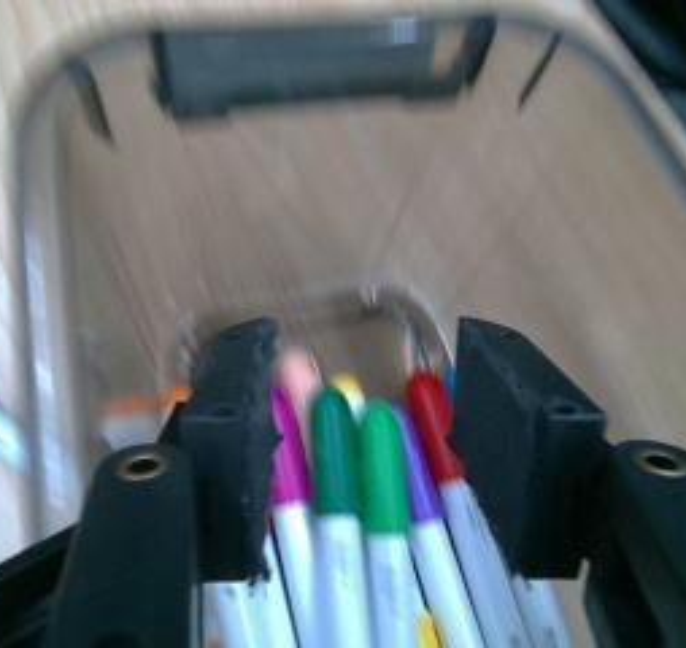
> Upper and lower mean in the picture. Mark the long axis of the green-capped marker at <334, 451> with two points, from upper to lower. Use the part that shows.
<330, 389> and <338, 515>
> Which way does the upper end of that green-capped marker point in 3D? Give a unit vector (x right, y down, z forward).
(-0.07, -0.91, 0.40)
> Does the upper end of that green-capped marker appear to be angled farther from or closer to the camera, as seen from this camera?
Farther
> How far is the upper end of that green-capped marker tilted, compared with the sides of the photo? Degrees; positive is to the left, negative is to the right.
4
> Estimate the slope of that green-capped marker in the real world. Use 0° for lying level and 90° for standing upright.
1 deg
